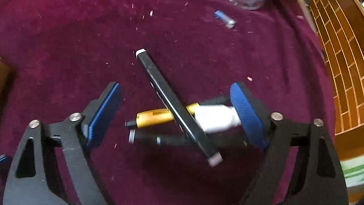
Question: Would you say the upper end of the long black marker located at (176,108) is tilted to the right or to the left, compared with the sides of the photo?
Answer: left

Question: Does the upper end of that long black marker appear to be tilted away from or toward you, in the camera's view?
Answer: away

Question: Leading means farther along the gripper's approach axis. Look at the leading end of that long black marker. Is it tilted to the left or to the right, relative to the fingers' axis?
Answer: left

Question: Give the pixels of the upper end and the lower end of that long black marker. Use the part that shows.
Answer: (138,50) and (219,163)

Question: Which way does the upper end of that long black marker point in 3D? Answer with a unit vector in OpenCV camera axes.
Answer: x=-0.57, y=-0.79, z=0.24

